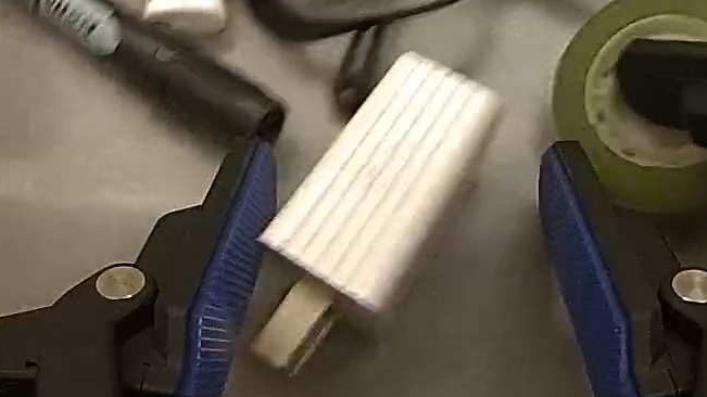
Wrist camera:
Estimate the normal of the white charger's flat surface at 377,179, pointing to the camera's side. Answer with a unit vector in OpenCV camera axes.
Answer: [-0.05, -0.38, -0.93]
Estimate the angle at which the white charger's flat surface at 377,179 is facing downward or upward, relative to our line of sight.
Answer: 24 deg upward
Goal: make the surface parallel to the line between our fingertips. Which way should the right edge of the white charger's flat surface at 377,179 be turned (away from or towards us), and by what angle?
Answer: 0 deg
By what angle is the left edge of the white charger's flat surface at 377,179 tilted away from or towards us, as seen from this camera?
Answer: 1 deg away from us
